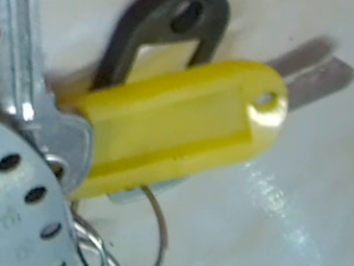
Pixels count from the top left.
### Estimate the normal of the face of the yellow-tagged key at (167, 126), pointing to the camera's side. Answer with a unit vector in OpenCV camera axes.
[0.39, 0.77, -0.51]

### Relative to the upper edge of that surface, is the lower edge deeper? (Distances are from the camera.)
yes

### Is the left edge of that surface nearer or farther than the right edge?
nearer

